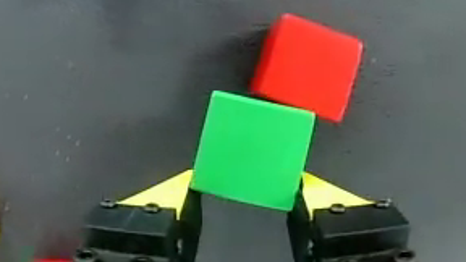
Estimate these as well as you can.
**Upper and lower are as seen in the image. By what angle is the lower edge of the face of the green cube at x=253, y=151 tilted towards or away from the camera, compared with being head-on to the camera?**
Away from the camera by 6 degrees

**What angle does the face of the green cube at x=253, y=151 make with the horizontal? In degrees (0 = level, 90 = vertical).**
8 degrees

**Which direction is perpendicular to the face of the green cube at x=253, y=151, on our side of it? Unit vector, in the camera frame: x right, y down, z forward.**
[-0.05, 0.05, -1.00]

